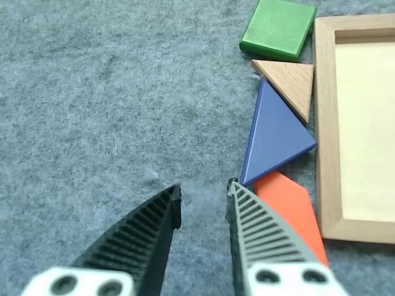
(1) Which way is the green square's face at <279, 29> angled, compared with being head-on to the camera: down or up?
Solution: up
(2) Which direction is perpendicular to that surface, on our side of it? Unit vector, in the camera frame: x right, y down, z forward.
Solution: [-0.20, -0.25, -0.95]
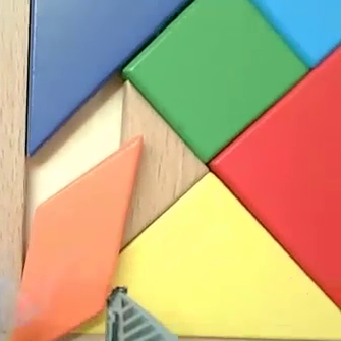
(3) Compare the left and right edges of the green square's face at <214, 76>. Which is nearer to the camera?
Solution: the left edge
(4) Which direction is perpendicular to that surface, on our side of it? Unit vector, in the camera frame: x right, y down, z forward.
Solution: [0.21, 0.01, -0.98]
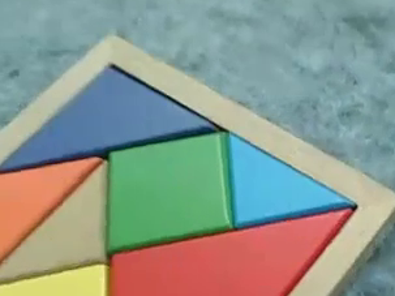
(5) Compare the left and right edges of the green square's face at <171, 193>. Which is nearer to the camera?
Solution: the right edge
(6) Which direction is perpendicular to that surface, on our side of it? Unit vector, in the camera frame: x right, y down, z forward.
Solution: [-0.36, -0.57, -0.74]
